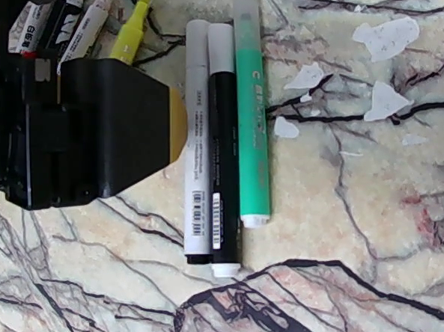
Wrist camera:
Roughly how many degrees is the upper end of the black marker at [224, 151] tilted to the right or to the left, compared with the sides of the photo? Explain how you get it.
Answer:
Ends: upper [220, 24]; lower [228, 277]
Result: 2° to the left
